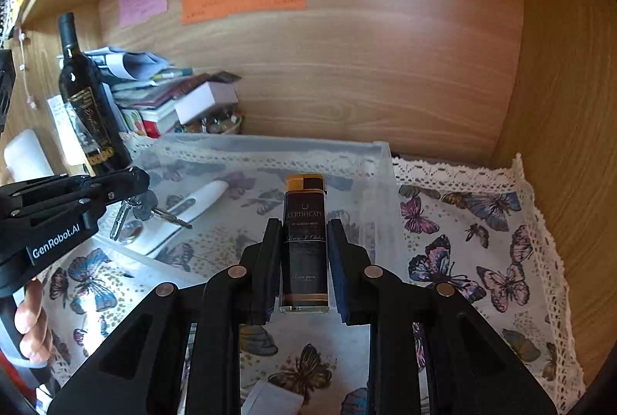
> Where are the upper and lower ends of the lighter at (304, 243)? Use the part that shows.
(303, 173) and (305, 312)
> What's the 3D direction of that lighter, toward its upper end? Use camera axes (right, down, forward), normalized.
x=-0.03, y=-0.85, z=0.53
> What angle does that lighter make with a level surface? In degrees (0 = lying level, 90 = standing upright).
11 degrees.
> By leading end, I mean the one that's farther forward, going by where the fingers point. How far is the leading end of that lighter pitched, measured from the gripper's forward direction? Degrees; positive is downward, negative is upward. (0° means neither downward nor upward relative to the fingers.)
-34
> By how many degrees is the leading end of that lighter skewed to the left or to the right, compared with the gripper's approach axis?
1 degree left.
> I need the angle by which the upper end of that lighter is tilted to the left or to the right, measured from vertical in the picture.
1 degree left.
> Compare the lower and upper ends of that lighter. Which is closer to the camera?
Lower.
